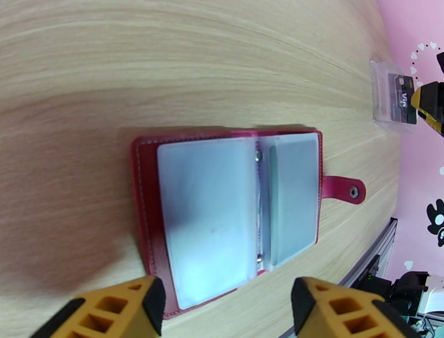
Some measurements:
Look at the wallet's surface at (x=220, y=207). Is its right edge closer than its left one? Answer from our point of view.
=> No
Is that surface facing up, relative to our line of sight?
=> No
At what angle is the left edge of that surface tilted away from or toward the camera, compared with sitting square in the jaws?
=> 33 degrees toward
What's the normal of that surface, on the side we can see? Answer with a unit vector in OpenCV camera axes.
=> [0.55, 0.09, -0.83]
